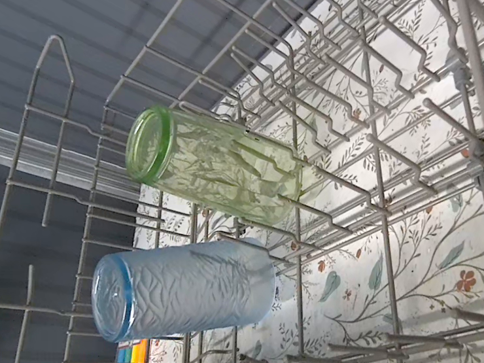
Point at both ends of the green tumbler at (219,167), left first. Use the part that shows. (129,133) and (299,198)
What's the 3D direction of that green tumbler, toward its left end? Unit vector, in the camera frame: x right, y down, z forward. [-0.82, -0.29, -0.49]
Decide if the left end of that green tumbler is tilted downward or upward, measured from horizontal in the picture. Up.
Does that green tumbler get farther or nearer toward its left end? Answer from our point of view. Nearer.
